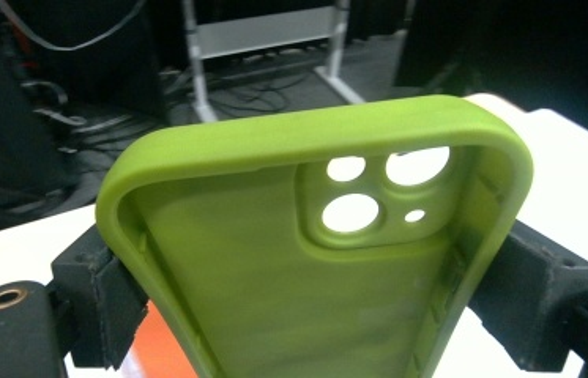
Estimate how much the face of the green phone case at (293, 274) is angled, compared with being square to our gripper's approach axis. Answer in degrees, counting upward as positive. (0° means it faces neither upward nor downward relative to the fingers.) -15
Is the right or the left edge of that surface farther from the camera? Right
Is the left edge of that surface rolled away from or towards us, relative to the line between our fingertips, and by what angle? 4° towards
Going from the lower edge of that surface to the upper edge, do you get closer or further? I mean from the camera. Closer
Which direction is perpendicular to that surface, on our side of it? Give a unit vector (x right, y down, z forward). x=0.12, y=0.54, z=-0.83
